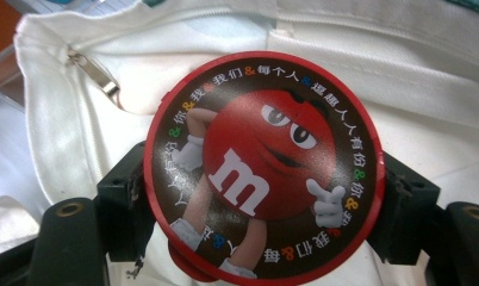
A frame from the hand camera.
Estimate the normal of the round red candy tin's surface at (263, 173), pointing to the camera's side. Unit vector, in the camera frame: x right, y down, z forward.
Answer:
x=0.05, y=-0.24, z=-0.97
